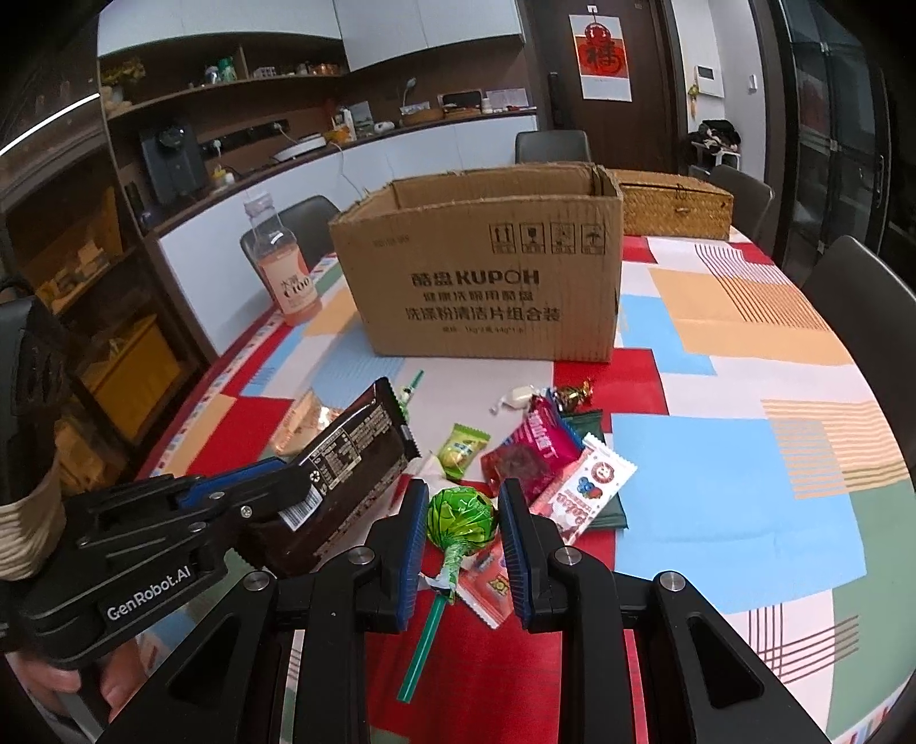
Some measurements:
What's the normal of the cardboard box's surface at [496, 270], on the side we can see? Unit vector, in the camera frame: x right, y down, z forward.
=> x=-0.25, y=0.70, z=-0.67
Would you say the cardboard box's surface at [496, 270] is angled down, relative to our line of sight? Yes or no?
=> yes
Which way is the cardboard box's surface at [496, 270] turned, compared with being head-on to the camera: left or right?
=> left
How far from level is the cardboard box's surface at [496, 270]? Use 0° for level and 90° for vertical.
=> 88°
